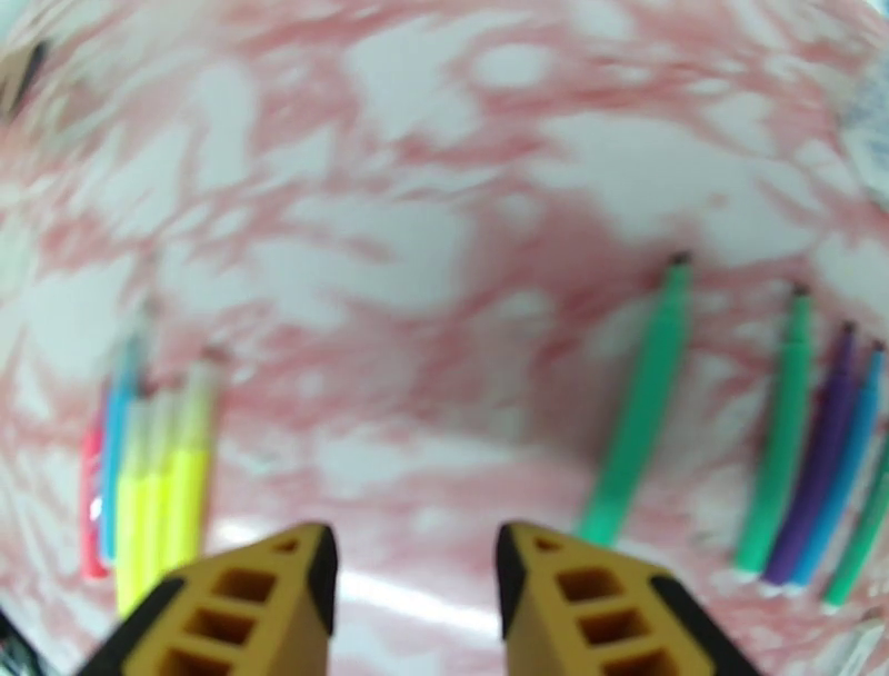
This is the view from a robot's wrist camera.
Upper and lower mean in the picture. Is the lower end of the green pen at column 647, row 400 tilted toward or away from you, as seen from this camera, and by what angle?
Toward me by 5°
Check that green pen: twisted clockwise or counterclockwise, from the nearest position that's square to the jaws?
Clockwise
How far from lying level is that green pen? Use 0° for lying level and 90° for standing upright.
2°
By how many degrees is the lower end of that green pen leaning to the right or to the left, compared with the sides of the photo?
To the left by 18°
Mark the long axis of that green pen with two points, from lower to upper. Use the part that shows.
column 591, row 542 and column 685, row 252
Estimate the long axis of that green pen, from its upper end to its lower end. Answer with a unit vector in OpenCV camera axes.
[-0.34, 0.94, -0.06]
